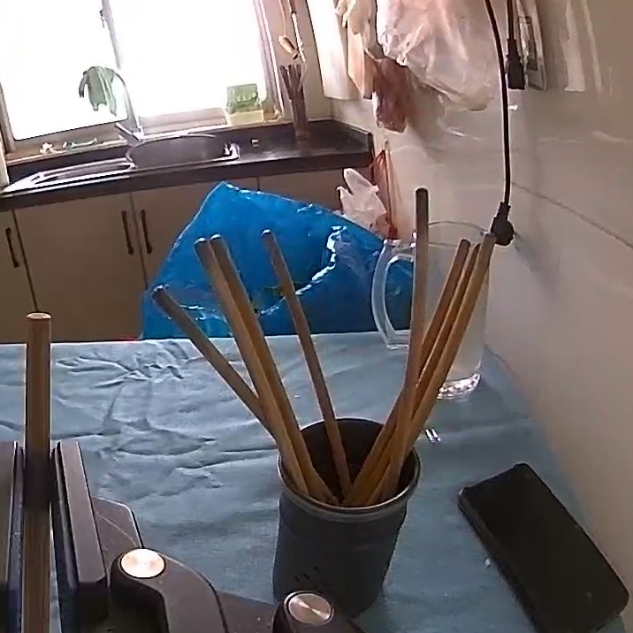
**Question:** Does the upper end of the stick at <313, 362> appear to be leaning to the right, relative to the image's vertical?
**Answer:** nope

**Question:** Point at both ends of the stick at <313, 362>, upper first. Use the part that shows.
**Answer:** <266, 230> and <349, 497>

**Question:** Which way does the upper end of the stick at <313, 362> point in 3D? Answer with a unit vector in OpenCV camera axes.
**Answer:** (-0.34, -0.93, 0.10)

